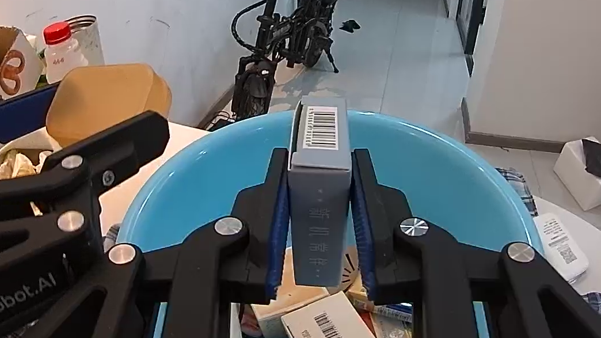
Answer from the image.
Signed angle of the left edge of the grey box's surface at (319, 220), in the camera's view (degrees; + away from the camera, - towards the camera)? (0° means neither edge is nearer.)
1
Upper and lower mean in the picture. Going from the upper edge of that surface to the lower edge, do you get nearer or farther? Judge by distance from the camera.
farther
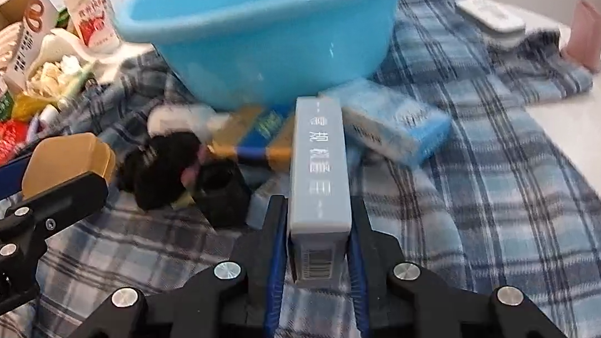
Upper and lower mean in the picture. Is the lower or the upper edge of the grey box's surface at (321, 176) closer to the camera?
lower
